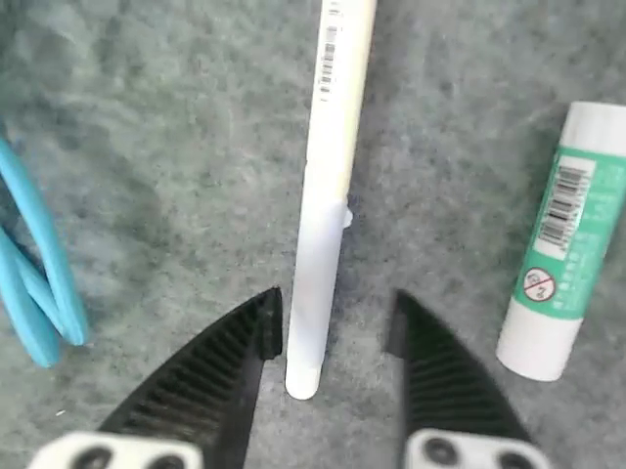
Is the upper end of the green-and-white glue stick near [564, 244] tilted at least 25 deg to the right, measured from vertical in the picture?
No
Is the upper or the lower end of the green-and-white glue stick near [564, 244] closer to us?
Upper
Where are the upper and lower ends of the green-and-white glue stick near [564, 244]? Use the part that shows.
[604, 102] and [526, 378]
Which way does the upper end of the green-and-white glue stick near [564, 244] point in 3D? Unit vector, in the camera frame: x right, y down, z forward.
x=0.10, y=-0.95, z=-0.29
